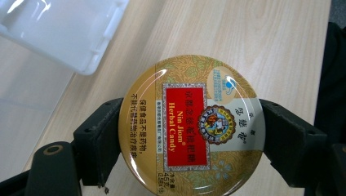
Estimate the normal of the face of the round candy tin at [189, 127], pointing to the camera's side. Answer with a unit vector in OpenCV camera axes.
(0.01, -0.15, -0.99)

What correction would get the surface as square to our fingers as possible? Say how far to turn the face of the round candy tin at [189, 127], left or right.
turn it left by 1 degree

